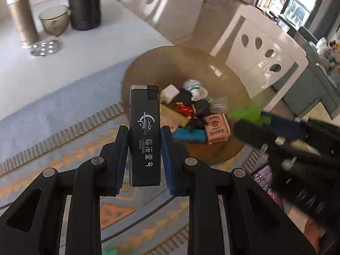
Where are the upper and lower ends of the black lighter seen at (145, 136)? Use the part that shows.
(144, 84) and (146, 186)
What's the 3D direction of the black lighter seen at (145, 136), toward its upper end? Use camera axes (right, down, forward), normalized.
(-0.05, -0.99, 0.12)
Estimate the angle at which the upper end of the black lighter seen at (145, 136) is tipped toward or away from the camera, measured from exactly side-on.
5 deg away from the camera.
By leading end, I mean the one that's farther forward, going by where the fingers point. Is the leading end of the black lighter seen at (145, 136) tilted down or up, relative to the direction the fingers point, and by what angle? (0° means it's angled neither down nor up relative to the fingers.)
54 deg up.
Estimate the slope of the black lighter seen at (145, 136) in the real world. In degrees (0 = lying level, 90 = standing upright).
16 deg.
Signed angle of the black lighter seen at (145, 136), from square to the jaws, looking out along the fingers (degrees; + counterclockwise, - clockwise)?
1
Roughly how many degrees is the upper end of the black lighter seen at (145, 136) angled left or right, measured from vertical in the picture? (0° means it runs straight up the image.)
1 deg left.
